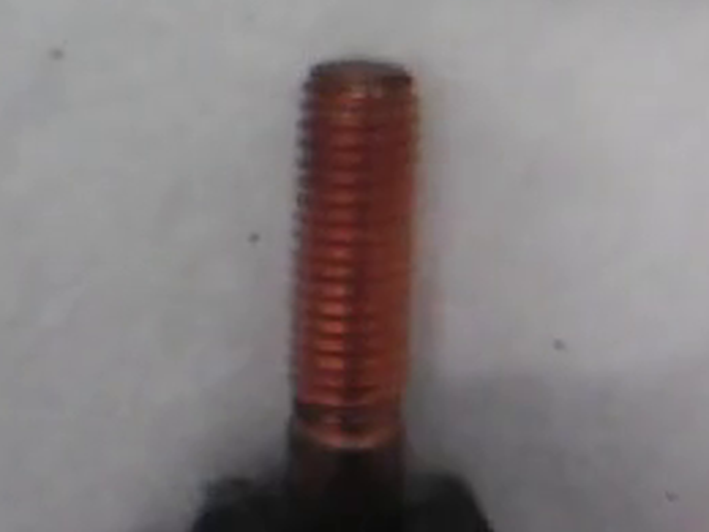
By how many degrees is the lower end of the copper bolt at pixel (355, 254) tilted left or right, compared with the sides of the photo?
Left by 2 degrees
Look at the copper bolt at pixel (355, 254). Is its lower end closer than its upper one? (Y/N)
N
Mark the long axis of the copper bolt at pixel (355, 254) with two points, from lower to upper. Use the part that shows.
(348, 451) and (361, 60)
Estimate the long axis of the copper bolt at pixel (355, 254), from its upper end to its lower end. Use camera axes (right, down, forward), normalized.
x=-0.03, y=0.95, z=0.30
